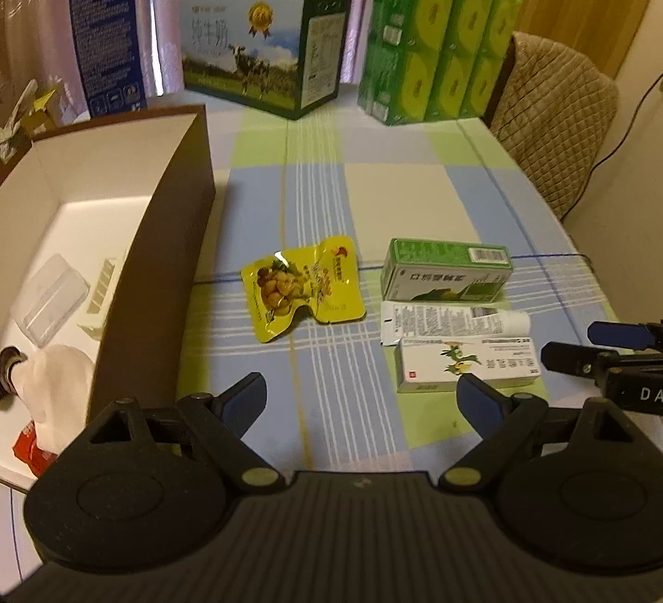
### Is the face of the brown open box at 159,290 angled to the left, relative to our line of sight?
No.

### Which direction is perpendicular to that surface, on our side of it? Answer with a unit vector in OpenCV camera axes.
(0.99, 0.01, 0.11)

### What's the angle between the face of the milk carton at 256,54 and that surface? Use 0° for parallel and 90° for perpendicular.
57°.

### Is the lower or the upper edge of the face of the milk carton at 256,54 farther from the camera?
Lower.

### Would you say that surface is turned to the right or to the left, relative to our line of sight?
Left.

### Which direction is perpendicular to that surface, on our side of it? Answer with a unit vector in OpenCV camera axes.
(-0.50, 0.71, -0.50)

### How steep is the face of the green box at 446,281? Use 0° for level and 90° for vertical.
87°.

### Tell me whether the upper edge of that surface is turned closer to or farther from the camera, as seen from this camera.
Closer.

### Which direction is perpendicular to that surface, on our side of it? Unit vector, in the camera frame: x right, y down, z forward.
(0.03, 0.82, -0.57)

